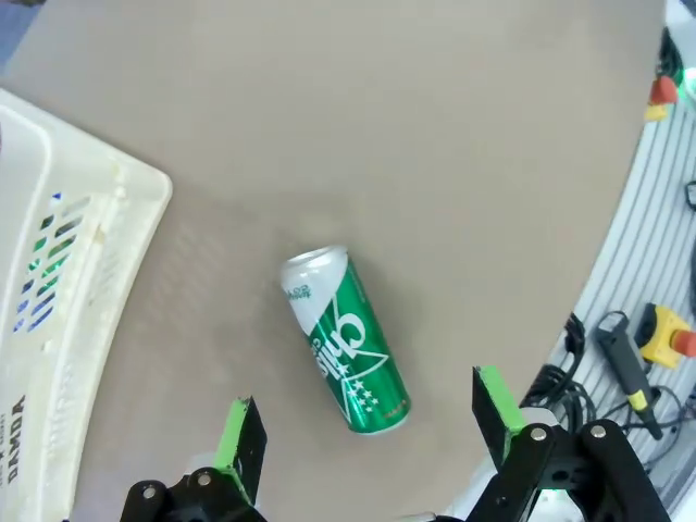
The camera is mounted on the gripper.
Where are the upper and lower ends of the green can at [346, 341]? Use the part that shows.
[306, 251] and [387, 431]

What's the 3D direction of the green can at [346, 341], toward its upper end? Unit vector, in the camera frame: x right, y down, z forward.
(-0.39, -0.91, -0.13)

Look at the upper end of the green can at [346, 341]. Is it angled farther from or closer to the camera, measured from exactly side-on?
Closer to the camera

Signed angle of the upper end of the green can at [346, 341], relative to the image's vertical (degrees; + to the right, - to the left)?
-24

